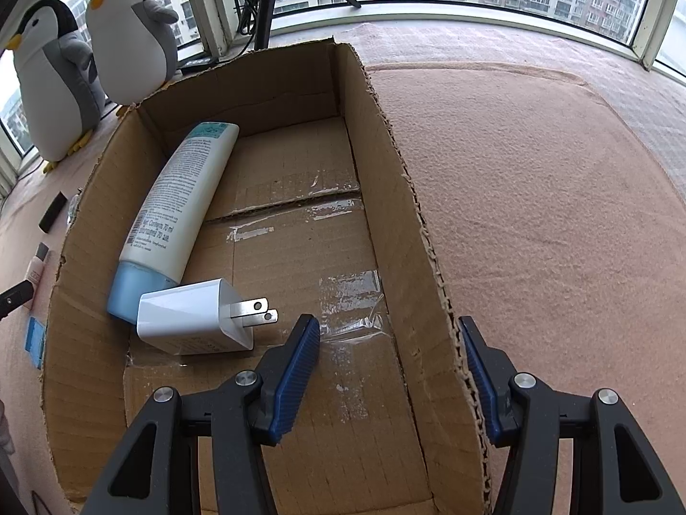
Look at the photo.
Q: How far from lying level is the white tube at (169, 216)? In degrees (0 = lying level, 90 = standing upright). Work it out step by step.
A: Ends: upper (226, 118); lower (130, 323)
Axis, lower to upper (right, down, forward): x=0.15, y=-0.89, z=0.44
Up: x=-0.12, y=-0.47, z=-0.88
Result: 1°
